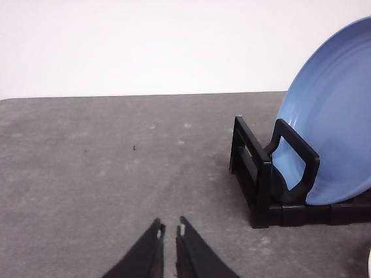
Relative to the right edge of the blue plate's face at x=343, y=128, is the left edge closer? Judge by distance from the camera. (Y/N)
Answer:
N
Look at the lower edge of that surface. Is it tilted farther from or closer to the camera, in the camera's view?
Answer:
closer
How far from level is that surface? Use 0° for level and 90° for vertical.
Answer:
69 deg
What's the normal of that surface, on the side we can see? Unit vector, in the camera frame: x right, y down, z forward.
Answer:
(-0.93, -0.29, -0.24)
